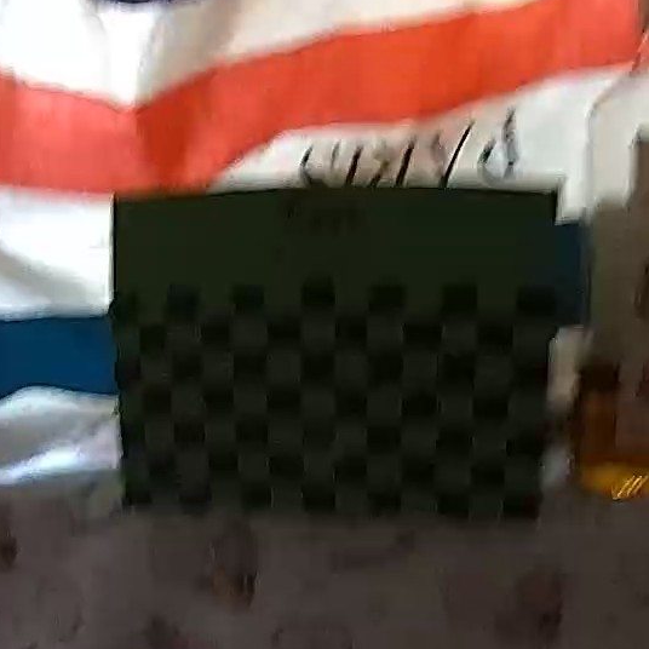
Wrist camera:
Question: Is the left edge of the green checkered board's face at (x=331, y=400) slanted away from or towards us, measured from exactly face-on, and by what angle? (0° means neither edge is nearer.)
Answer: Away by 10 deg

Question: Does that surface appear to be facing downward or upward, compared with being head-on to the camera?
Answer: Down

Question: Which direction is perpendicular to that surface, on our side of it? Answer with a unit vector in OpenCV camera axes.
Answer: [-0.18, 0.09, -0.98]

